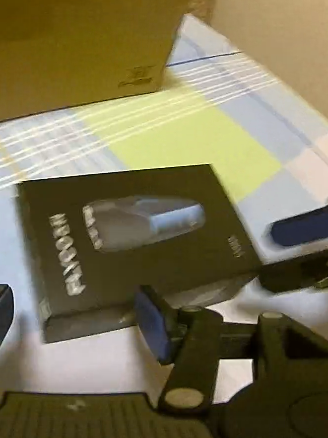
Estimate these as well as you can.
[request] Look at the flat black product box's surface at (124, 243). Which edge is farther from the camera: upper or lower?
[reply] The upper edge.
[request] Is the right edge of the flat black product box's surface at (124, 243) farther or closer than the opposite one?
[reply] Farther.
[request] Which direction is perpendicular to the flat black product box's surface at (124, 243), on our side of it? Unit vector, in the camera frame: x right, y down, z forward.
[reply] [0.34, -0.51, -0.79]
